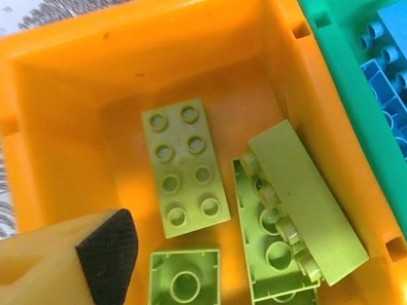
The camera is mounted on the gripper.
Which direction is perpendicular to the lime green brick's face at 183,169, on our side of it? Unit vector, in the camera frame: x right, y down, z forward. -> (-0.11, -0.12, -0.99)
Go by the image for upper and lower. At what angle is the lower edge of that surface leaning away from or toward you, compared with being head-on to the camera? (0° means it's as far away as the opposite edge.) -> Toward by 5°.
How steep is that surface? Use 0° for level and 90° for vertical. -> 1°.
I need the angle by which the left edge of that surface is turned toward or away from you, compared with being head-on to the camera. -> Away by 9°.
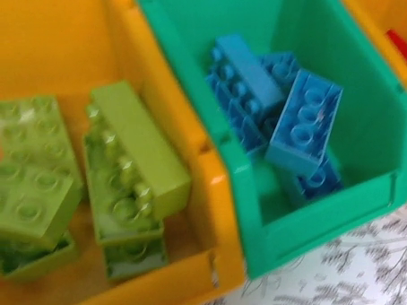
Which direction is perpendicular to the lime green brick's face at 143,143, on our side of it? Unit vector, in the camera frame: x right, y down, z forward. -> (0.08, -0.51, -0.86)
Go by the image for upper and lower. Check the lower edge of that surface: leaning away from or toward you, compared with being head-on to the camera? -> Toward.
